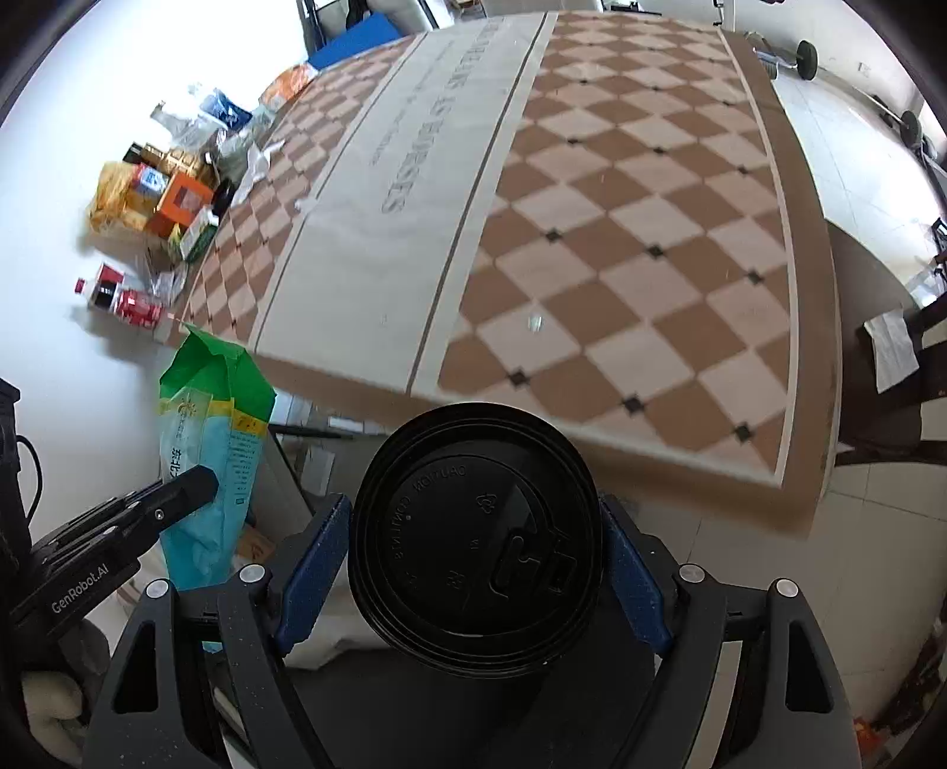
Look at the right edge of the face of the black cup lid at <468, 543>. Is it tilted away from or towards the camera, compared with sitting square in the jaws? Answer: Towards.
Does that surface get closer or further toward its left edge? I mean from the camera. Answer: Further.
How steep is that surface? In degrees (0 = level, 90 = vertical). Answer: 12°.
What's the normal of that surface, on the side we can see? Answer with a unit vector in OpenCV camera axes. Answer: [-0.16, -0.29, -0.95]
